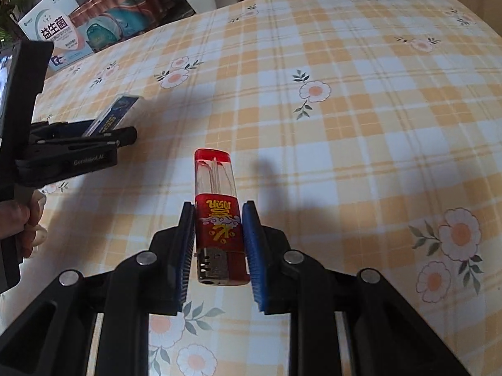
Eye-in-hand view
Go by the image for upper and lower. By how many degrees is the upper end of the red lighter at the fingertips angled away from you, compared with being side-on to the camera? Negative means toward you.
40
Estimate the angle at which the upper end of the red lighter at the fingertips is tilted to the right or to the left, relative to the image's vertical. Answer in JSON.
{"direction": "left", "degrees": 5}
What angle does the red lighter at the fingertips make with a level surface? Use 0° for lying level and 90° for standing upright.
11°
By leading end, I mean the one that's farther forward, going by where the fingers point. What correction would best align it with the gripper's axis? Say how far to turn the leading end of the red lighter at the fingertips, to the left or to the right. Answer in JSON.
{"turn": "right", "degrees": 4}
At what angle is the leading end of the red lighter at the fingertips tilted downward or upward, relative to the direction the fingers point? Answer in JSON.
{"direction": "up", "degrees": 23}
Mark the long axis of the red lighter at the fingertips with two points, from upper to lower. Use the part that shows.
column 212, row 147 and column 224, row 286
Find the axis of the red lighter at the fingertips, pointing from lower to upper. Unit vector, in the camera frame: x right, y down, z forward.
x=-0.16, y=-0.73, z=0.67
